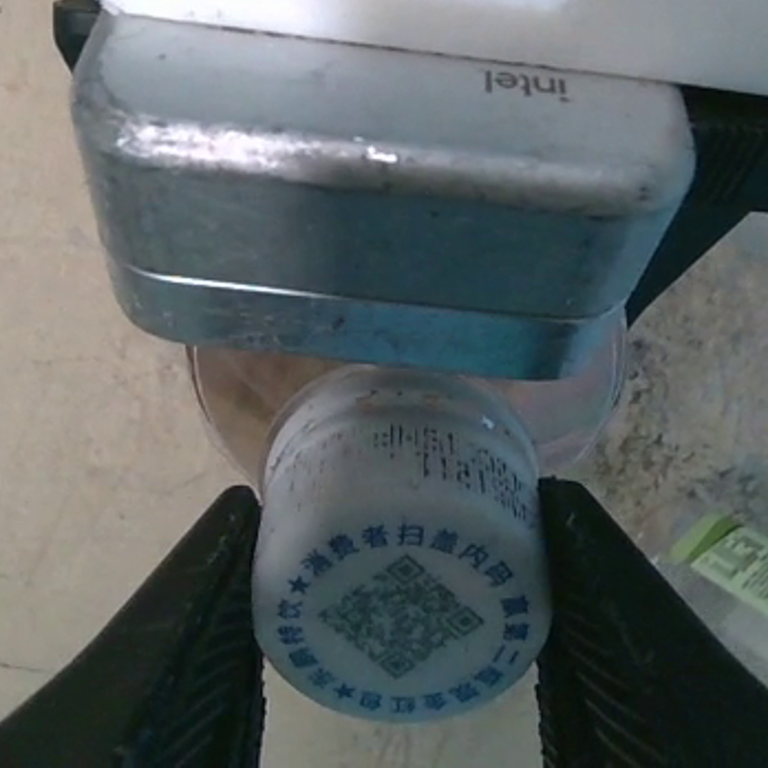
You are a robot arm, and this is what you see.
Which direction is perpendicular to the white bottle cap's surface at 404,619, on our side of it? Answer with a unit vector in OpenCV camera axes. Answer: [0.04, 0.51, -0.86]
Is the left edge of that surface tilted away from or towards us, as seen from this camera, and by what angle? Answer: 5° towards us
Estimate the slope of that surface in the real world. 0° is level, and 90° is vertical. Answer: 25°
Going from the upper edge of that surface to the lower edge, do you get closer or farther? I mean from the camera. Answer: Farther
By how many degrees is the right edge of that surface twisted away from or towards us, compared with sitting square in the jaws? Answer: 4° away from us
